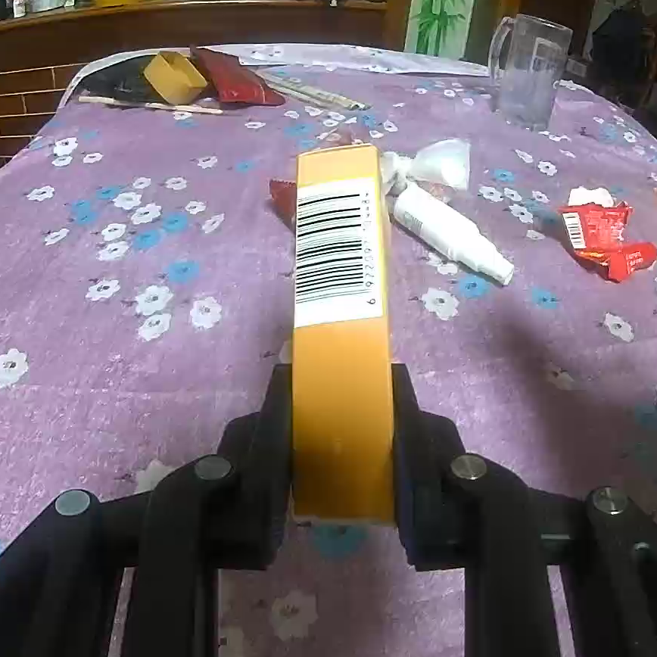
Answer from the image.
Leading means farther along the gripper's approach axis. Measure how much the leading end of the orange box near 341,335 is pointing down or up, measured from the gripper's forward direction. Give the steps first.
Ends: upper 340,145; lower 342,523
Axis, lower to upper (right, down, forward): (0.01, -0.94, 0.34)
Fingers: (0.01, -0.41, 0.91)
Result: up by 46 deg
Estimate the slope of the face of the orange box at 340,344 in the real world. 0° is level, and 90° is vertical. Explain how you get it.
Normal (right, down, forward): (-0.27, -0.33, -0.90)
Up: (0.09, -0.68, -0.73)
Result: 30 deg
